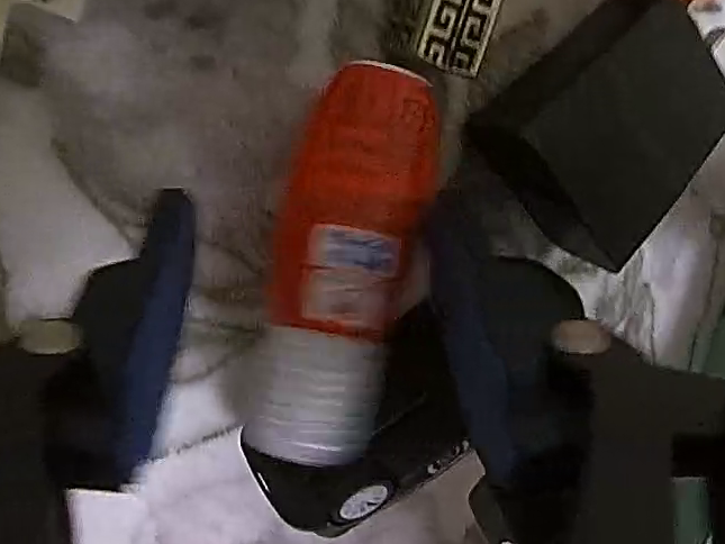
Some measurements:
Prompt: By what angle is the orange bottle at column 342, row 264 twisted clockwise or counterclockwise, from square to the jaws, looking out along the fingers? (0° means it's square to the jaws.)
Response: 14 degrees CW

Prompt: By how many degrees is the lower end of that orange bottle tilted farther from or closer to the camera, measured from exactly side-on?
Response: 4 degrees farther

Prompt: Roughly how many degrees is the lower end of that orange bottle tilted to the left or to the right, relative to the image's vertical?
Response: 13 degrees left

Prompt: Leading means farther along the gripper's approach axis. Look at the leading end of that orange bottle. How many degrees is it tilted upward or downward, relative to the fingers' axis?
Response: 60 degrees up

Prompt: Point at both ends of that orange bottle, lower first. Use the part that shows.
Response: column 294, row 462 and column 385, row 64

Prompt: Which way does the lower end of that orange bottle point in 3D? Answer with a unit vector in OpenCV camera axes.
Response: (-0.21, 0.98, 0.06)

